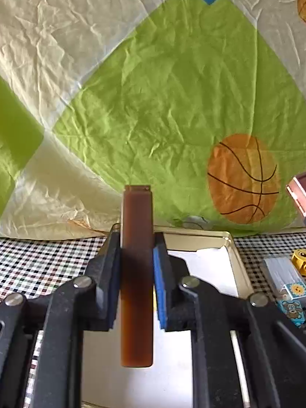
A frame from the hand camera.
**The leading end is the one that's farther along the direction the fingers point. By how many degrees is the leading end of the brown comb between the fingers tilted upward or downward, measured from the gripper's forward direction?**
up by 51 degrees

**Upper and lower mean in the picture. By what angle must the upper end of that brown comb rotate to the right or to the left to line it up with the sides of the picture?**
turn it right by 1 degree

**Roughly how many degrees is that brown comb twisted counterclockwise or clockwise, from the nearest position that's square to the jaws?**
CCW by 1 degree

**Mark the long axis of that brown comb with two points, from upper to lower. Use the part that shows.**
<136, 185> and <138, 367>

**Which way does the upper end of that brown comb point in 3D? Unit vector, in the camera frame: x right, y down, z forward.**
[-0.04, -0.95, 0.32]

